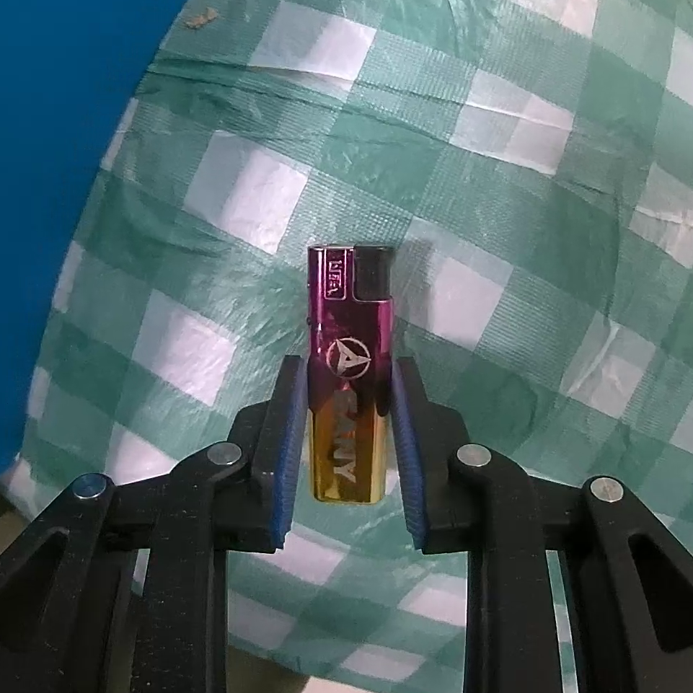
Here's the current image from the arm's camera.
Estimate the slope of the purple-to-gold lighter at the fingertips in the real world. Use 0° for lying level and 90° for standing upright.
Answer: 3°
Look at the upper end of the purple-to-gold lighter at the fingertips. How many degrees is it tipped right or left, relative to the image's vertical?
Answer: 0°
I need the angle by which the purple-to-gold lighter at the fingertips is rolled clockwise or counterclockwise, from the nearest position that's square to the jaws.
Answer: 0°
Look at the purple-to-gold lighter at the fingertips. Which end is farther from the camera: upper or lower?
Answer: the lower end
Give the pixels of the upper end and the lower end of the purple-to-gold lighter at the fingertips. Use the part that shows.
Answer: [349, 246] and [349, 503]
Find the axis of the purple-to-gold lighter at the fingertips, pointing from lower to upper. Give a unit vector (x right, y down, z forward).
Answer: x=0.00, y=-0.98, z=-0.22
